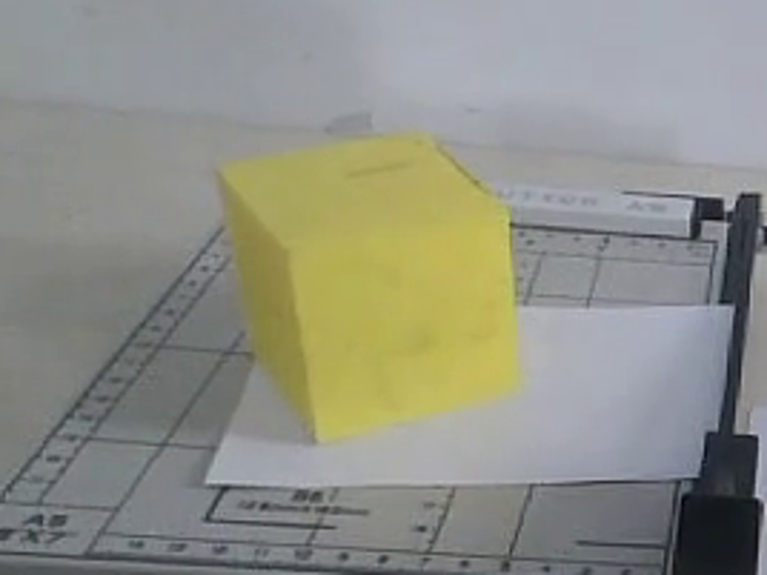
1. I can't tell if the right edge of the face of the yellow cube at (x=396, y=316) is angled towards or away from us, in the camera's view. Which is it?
Away from us.
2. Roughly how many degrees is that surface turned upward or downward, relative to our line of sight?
Downward by 28 degrees.
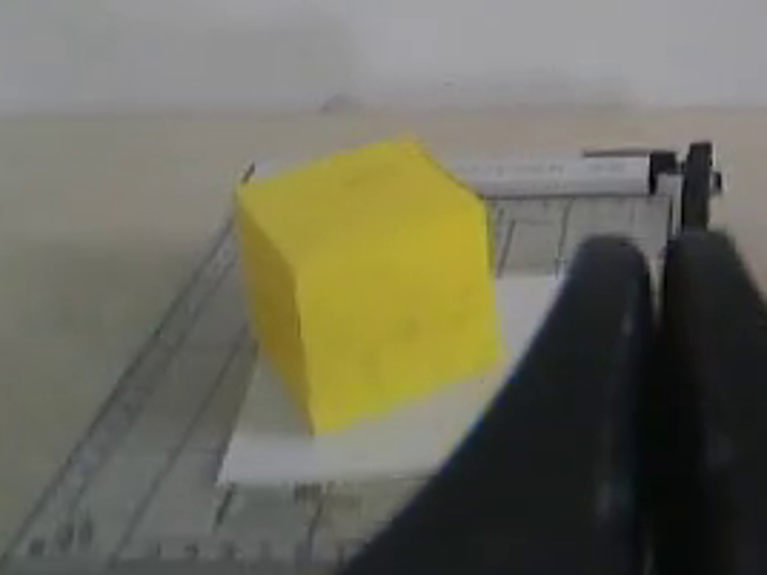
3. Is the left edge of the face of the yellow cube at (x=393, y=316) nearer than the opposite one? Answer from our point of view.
Yep.
